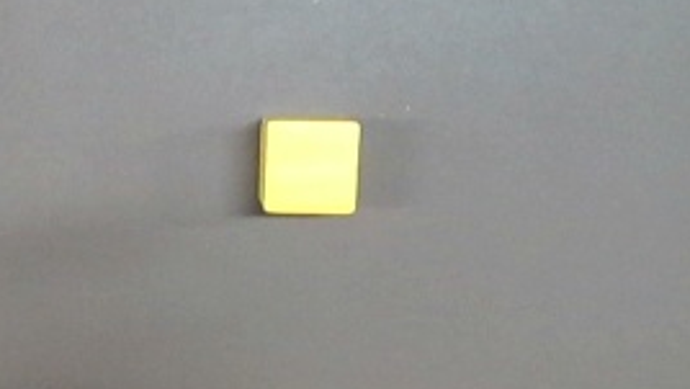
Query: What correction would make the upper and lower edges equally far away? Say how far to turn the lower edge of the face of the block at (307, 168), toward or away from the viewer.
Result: turn it 3 degrees toward the viewer
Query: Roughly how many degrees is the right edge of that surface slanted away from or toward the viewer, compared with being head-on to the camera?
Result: 4 degrees away from the viewer
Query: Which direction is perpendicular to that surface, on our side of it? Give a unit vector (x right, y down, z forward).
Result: [0.10, 0.07, -0.99]
